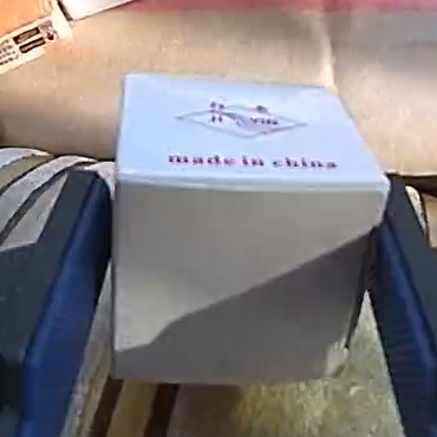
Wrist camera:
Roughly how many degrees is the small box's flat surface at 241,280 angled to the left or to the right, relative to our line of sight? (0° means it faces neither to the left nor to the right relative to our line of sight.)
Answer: right by 7°
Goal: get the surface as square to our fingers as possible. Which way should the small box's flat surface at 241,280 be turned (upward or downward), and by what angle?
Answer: turn it up by 2°
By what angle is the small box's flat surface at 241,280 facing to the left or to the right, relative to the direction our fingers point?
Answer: right by 5°
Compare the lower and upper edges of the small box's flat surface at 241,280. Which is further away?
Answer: lower
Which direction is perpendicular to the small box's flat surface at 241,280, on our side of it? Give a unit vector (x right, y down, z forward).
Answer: [0.06, 0.56, -0.83]
